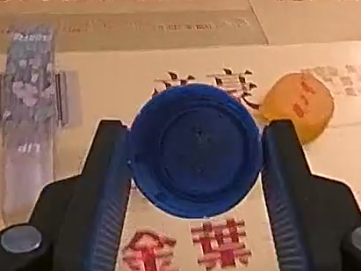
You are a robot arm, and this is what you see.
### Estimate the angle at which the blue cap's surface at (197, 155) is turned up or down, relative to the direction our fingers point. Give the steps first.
Normal (right, down, forward): [0.02, 0.03, -1.00]
Fingers: [0.02, -0.50, 0.87]
Result: 28° up

